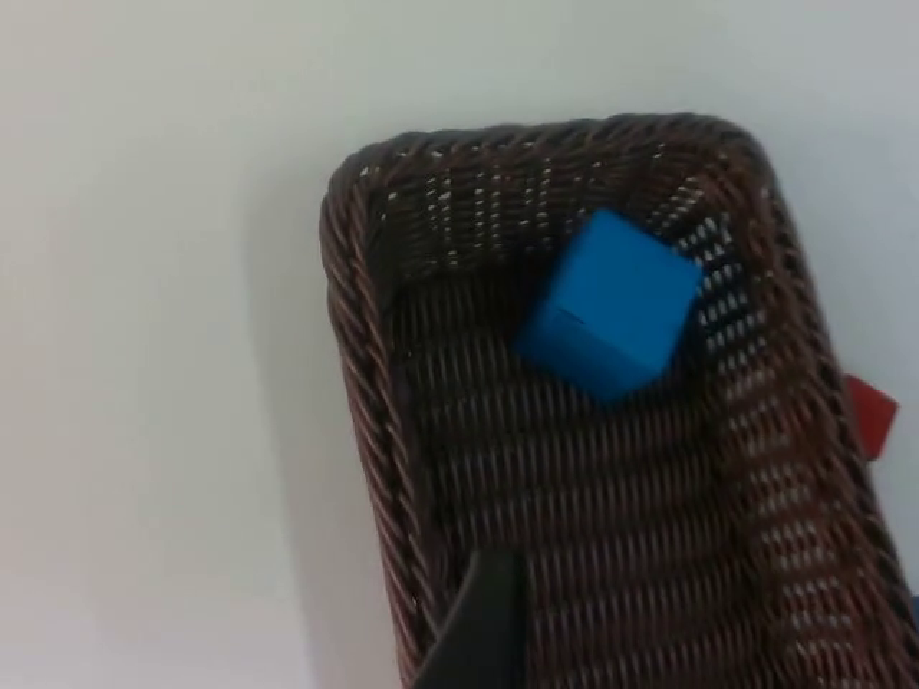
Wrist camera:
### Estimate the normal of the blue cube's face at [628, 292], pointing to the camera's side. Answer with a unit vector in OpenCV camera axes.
[0.24, -0.27, -0.93]

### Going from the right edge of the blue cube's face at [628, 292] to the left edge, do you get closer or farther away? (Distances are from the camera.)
closer

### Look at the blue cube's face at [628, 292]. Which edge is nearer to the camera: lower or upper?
lower

